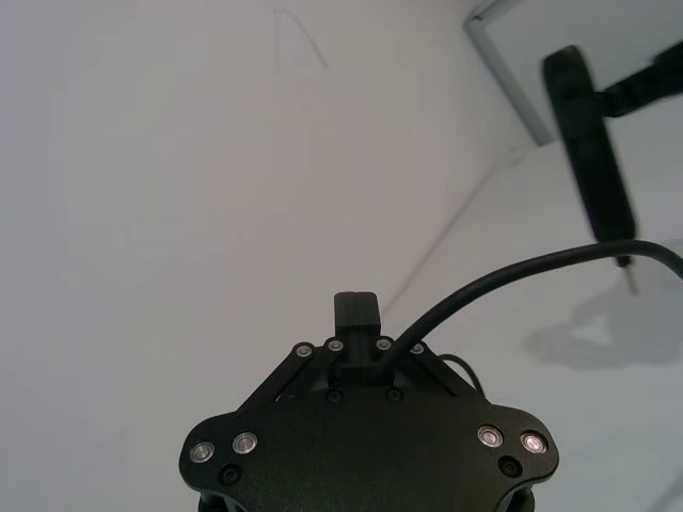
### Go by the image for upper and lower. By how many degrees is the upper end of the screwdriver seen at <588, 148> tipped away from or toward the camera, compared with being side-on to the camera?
4° toward the camera.

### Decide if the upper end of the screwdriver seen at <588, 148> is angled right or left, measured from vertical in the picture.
Left.

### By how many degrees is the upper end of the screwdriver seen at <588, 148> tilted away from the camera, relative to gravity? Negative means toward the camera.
16

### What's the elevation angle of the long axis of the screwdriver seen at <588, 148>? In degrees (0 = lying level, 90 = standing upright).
73°.

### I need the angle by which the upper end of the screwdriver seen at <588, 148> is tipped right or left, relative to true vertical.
4° right.

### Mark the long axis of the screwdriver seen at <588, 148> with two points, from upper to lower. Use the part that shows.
<557, 52> and <618, 242>

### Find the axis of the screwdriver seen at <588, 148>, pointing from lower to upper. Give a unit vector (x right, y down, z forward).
x=-0.37, y=-0.93, z=-0.10

